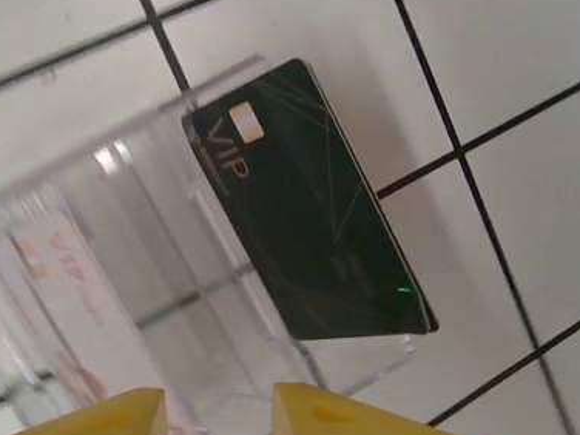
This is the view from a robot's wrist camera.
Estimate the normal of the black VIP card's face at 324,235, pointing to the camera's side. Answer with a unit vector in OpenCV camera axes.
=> (-0.55, 0.48, -0.68)
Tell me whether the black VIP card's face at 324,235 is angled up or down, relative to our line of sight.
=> down
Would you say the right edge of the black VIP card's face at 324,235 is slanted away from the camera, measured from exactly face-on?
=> no
